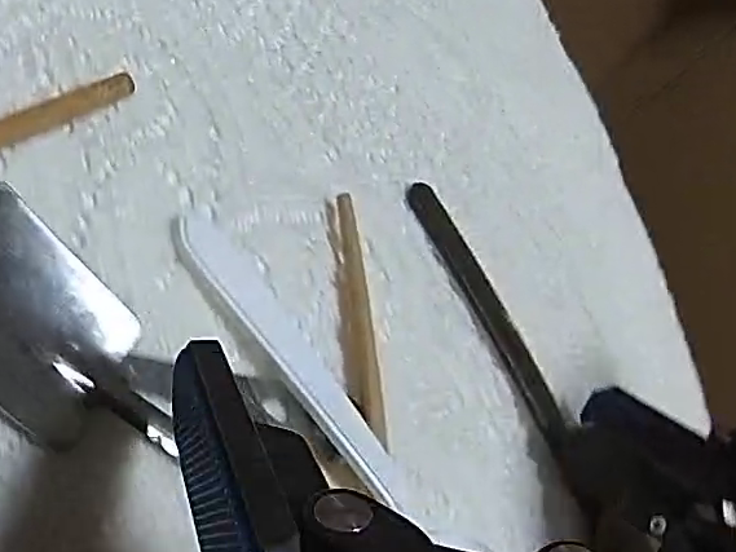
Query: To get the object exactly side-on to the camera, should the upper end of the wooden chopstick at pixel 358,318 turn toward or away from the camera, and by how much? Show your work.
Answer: Ends: upper 341,193; lower 370,443
Axis, lower to upper (right, down, forward): x=-0.14, y=-0.90, z=0.42
Result: turn it toward the camera by 23°
